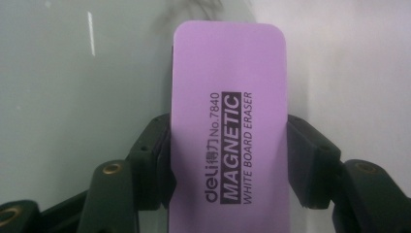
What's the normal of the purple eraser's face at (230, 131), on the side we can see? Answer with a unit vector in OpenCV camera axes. [0.04, -0.12, -0.99]
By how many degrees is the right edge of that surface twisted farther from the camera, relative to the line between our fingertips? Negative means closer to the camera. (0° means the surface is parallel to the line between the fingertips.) 2
